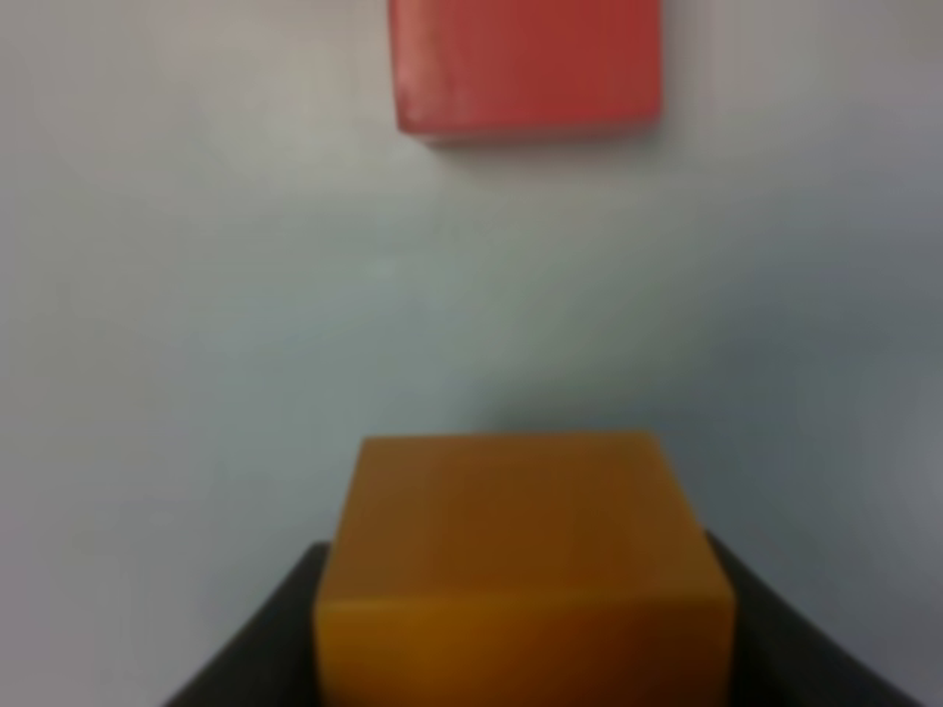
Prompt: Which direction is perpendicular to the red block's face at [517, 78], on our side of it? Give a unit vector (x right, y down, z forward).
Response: [-0.05, 0.20, -0.98]

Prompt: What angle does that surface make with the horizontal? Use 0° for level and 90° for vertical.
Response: 3°

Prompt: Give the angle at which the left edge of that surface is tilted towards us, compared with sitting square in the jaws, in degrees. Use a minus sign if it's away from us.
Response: -3

